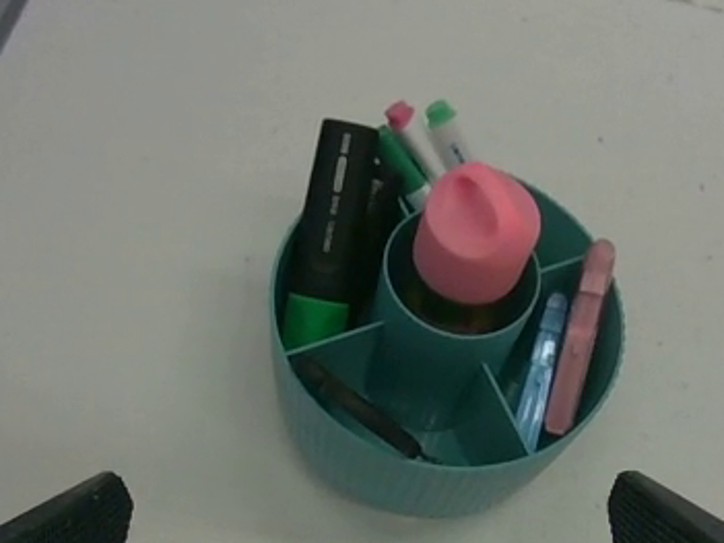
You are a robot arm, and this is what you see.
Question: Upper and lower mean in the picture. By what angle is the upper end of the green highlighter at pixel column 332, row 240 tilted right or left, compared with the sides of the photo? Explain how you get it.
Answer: Ends: upper column 356, row 124; lower column 308, row 352
Result: 12 deg right

